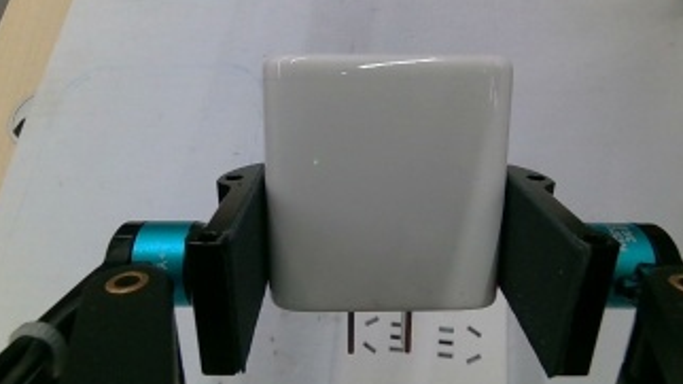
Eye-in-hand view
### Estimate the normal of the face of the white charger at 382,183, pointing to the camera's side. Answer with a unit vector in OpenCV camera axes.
[0.01, 0.17, -0.98]

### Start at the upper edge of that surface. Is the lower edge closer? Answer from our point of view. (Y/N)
N

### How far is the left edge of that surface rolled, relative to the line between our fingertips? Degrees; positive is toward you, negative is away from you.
0

